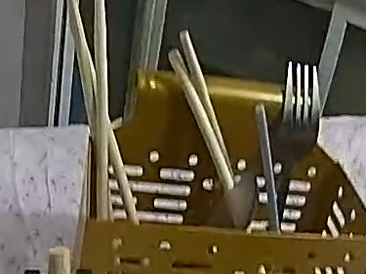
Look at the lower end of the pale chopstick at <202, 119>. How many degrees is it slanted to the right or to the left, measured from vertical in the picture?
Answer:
right by 23 deg
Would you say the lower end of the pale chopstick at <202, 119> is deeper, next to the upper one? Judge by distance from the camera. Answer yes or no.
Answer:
yes
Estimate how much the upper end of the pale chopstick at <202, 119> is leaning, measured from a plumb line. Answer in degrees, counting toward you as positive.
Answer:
-15
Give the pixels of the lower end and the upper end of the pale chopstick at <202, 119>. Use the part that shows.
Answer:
<231, 189> and <171, 49>
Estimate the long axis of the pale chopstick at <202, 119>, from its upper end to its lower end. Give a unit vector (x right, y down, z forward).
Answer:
[0.39, 0.90, 0.20]
